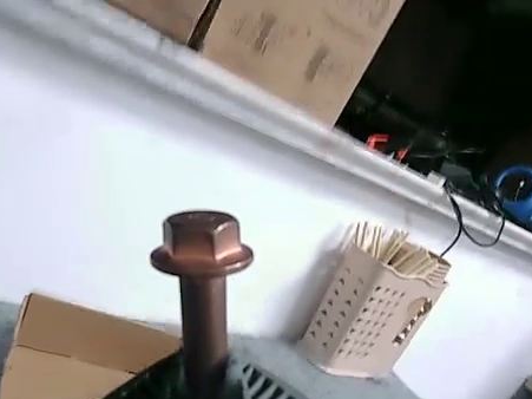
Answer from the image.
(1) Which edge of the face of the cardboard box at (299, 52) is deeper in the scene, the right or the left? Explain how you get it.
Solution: Normal (right, down, forward): (0.36, 0.35, -0.87)
Result: Right.
